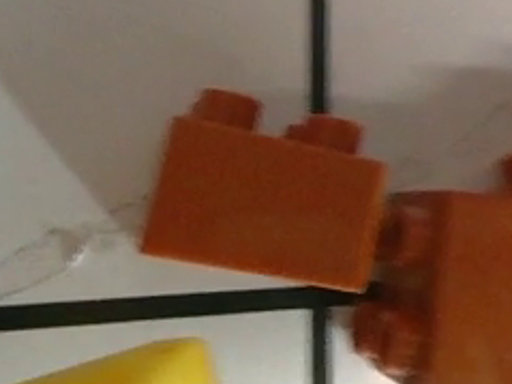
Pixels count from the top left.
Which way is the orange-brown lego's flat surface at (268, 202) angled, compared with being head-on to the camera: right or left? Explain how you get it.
Normal (right, down, forward): (0.14, -0.05, -0.99)
Result: right
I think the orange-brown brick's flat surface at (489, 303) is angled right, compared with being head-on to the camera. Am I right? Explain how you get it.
Normal (right, down, forward): (0.10, -0.01, -0.99)
Result: yes
